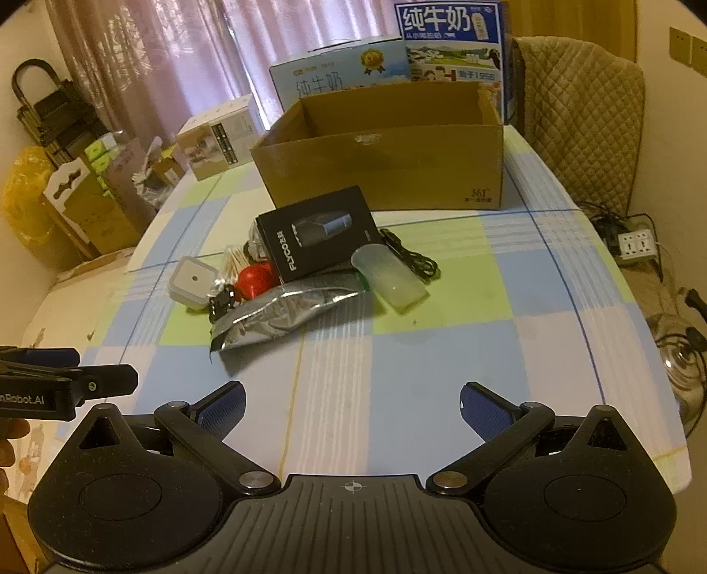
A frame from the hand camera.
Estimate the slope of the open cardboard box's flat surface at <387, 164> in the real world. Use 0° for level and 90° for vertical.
88°.

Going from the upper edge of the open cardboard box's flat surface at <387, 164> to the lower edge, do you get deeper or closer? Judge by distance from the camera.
Deeper.

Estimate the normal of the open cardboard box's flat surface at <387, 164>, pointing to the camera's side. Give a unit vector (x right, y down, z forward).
[-0.18, 0.78, -0.59]

